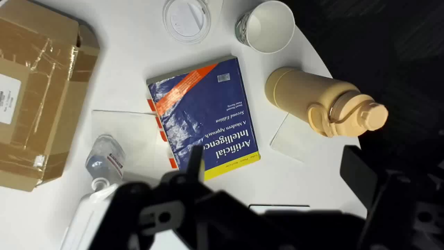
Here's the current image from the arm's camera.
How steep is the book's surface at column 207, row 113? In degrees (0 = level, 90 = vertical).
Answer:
2 degrees
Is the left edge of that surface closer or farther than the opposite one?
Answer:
closer
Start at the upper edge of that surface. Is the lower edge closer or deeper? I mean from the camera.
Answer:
deeper
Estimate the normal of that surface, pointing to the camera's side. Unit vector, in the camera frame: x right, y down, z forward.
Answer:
(0.30, 0.31, -0.90)
